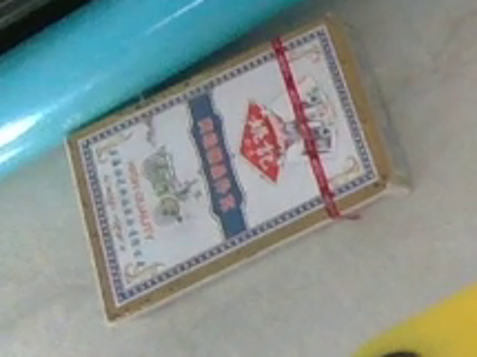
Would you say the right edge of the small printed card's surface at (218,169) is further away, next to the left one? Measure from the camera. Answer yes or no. no
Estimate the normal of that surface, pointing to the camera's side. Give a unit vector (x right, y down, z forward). x=-0.50, y=-0.08, z=-0.86
